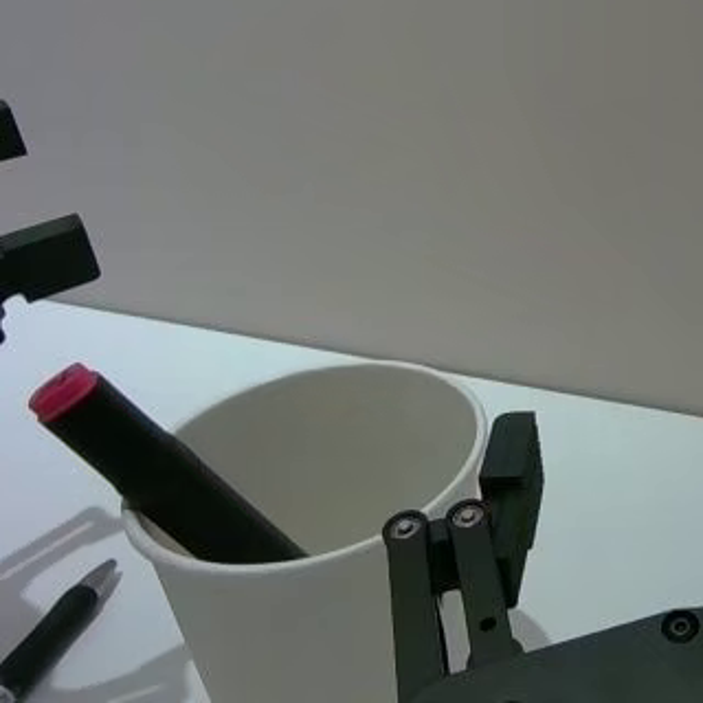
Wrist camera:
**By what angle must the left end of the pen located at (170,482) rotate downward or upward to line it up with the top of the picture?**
turn it 39 deg down

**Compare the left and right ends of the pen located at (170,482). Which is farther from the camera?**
right

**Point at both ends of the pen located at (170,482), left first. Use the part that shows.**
(47,382) and (285,576)

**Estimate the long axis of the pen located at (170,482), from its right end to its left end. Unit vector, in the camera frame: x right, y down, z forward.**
x=-0.64, y=-0.69, z=-0.34

